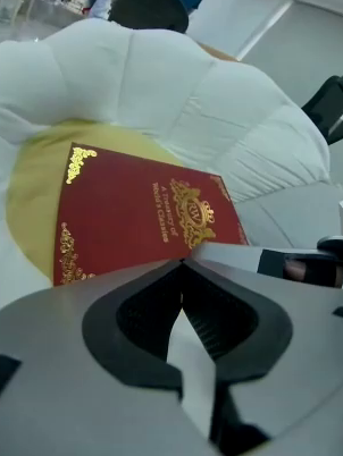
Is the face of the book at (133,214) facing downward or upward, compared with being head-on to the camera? up
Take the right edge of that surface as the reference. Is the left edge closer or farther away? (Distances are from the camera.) closer
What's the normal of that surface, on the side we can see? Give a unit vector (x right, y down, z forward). x=0.51, y=-0.31, z=-0.80
